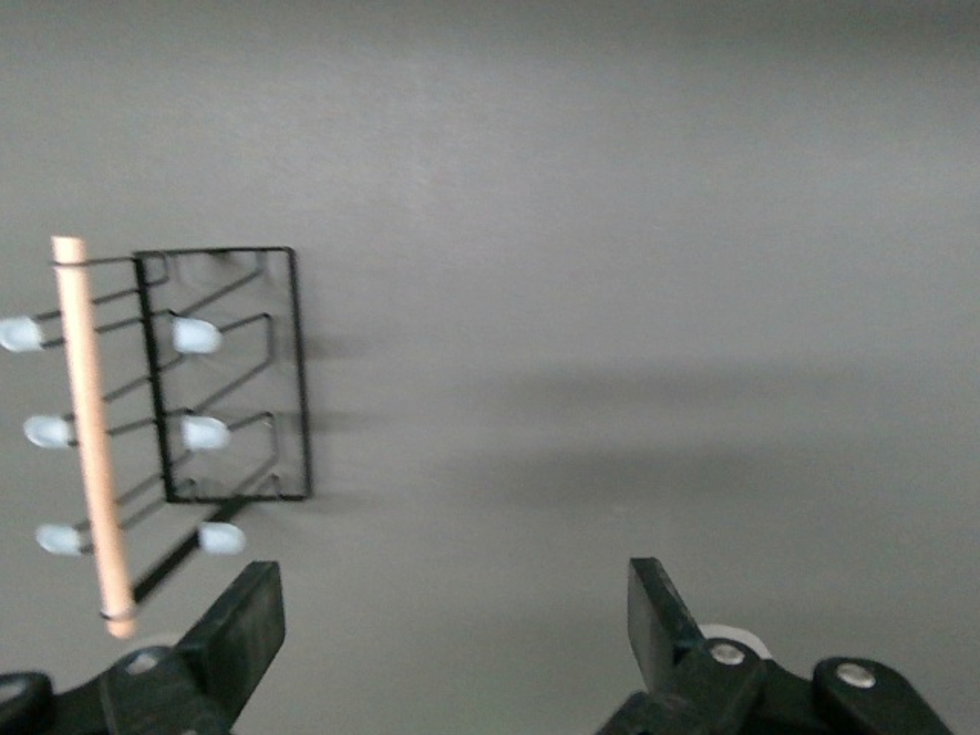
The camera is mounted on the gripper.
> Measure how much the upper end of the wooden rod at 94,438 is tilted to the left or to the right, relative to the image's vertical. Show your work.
Ends: upper 66,238; lower 123,639
Result: 8 degrees to the left
